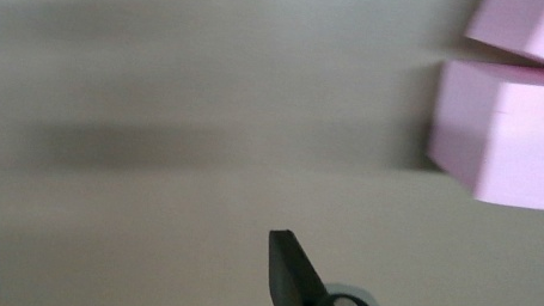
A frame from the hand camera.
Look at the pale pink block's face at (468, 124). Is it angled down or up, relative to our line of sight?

up

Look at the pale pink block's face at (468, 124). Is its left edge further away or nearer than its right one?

further away

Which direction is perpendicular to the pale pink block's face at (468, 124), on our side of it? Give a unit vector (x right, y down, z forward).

[-0.98, -0.09, -0.17]

